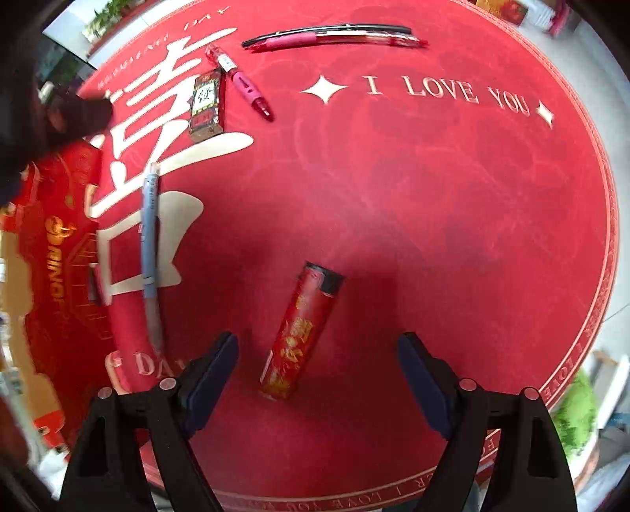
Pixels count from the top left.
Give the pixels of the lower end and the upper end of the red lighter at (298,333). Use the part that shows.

(270,397) and (327,268)

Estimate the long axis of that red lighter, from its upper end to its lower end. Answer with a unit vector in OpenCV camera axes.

x=-0.40, y=0.92, z=0.00

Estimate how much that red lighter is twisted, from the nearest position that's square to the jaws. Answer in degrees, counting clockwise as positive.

24

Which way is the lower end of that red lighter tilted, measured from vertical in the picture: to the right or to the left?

To the left.

